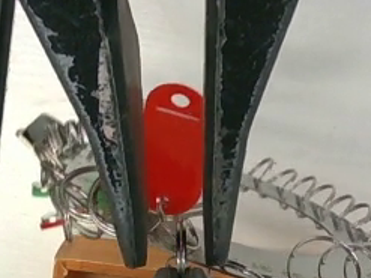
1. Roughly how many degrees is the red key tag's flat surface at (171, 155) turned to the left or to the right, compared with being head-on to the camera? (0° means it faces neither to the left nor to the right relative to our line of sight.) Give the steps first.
Normal (right, down, forward): x=0.04, y=-0.46, z=-0.89
Result: 2 degrees to the right
